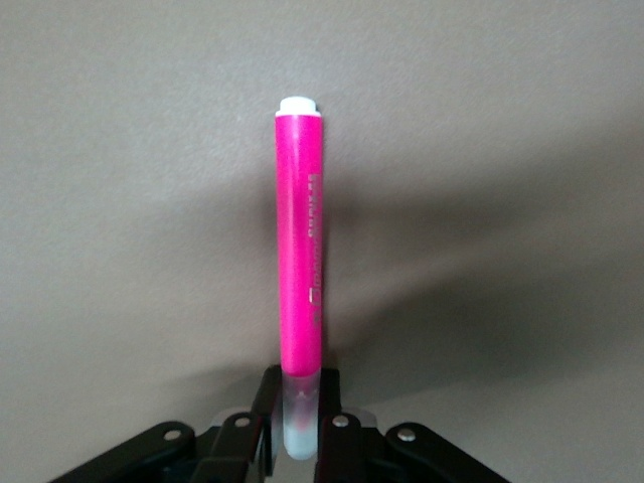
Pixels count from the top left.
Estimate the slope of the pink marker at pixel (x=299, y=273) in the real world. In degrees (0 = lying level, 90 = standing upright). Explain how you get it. Ends: upper (x=296, y=97); lower (x=302, y=459)
Axis, lower to upper (right, down, forward): (0.00, -0.97, -0.23)
Up: (-0.02, 0.24, -0.97)
Result: 1°
